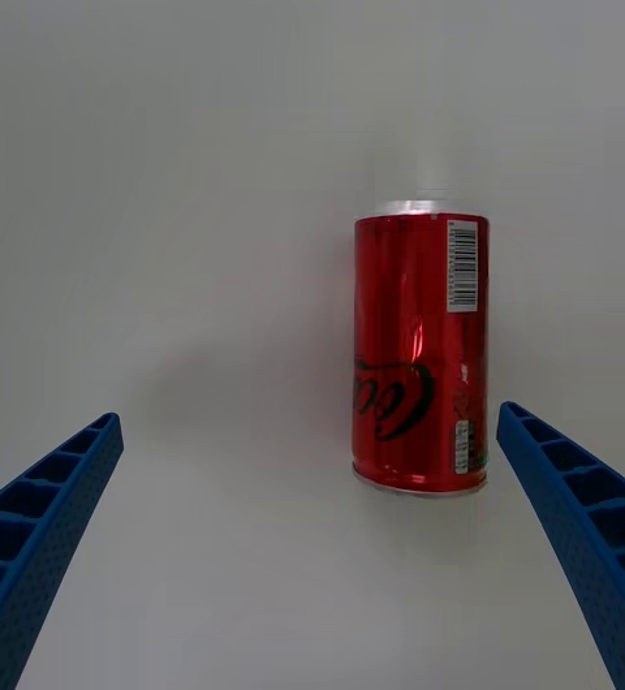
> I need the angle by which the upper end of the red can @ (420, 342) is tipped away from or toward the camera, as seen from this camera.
6 deg toward the camera.
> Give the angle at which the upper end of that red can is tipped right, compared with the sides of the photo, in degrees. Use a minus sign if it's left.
1
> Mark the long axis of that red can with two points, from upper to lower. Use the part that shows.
(422, 202) and (417, 492)
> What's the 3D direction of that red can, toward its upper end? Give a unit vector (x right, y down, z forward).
(0.02, -0.99, -0.11)
